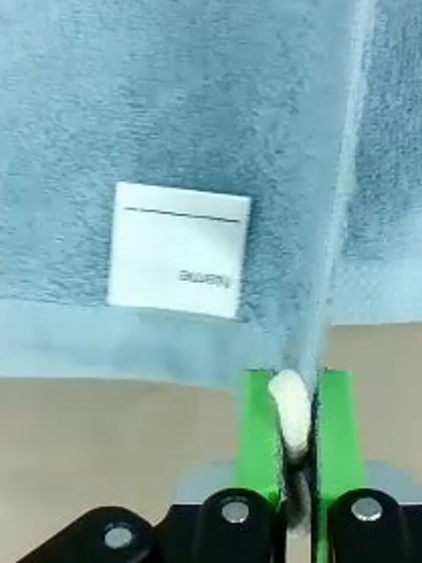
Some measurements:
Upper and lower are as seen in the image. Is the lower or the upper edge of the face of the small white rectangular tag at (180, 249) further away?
The lower edge.
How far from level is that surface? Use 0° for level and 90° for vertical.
5°.
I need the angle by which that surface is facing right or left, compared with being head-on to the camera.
Left by 3°.
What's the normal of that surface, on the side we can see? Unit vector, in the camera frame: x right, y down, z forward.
x=0.00, y=0.25, z=-0.97
